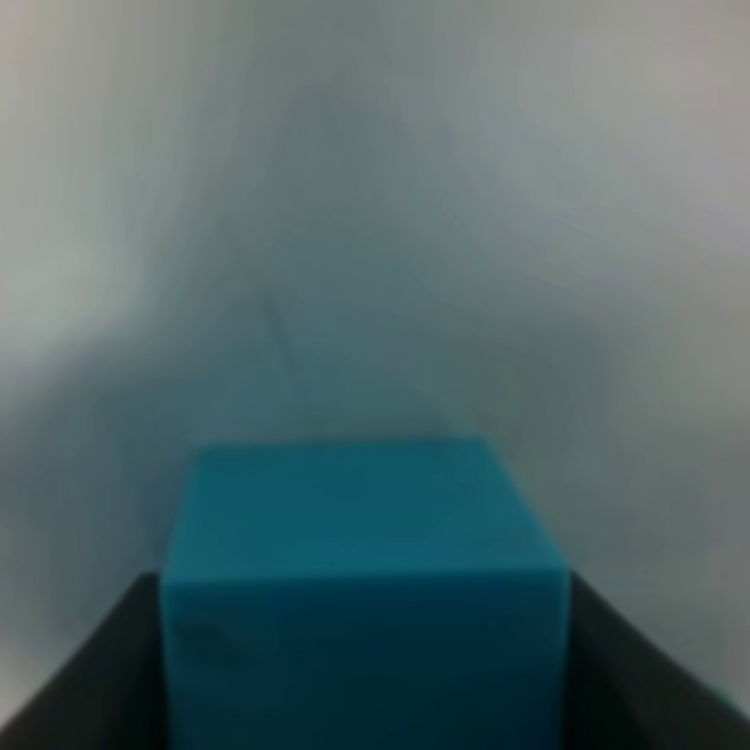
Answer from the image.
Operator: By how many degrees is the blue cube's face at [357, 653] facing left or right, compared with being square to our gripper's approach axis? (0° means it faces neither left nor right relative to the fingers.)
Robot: 2 degrees right
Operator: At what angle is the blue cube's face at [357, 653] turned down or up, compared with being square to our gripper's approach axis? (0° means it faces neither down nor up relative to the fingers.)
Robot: 11 degrees up
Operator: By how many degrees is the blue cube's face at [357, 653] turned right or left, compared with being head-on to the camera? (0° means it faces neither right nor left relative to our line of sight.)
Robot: 7 degrees right
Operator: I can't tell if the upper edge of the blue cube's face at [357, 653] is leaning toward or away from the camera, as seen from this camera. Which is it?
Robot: toward
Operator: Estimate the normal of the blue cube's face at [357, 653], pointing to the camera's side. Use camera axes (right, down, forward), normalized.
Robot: [0.13, 0.20, -0.97]
